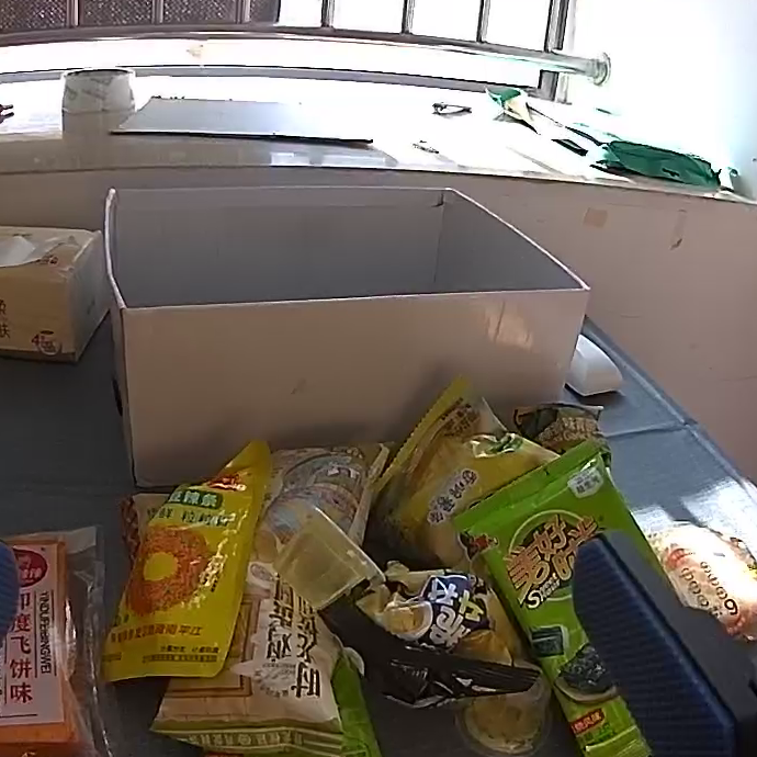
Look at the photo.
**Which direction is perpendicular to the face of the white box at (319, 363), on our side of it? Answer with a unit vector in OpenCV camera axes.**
[0.34, 0.54, -0.77]

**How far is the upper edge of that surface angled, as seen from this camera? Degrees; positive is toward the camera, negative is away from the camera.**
33

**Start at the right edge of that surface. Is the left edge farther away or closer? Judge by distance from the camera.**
closer

